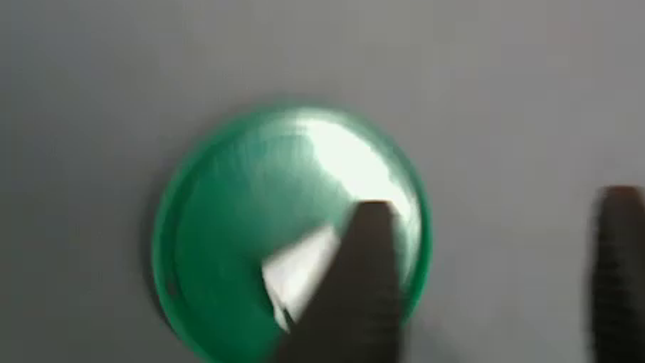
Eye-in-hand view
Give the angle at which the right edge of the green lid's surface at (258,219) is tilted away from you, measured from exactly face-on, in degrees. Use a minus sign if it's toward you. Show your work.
Normal (right, down, forward): [0.09, 0.17, -0.98]
Result: 1
